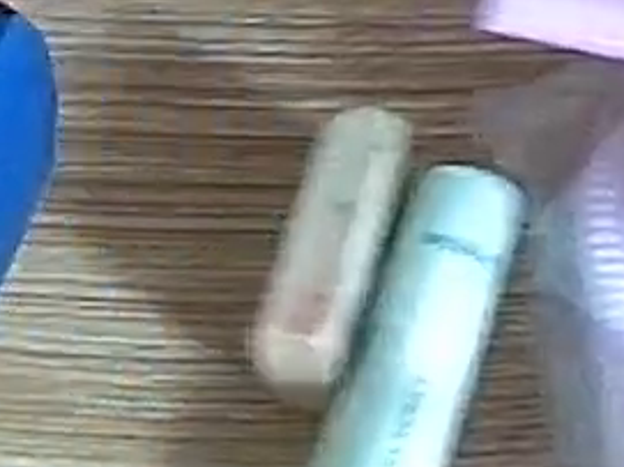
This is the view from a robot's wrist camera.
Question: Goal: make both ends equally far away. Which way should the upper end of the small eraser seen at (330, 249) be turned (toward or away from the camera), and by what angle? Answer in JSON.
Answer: {"turn": "toward", "degrees": 19}

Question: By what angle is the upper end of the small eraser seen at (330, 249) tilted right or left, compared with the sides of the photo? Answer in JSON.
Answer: {"direction": "right", "degrees": 18}

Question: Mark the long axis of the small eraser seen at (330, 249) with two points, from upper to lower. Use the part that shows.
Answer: (376, 107) and (285, 390)

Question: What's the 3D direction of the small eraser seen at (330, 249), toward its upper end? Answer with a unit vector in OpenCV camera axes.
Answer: [0.30, -0.90, 0.33]

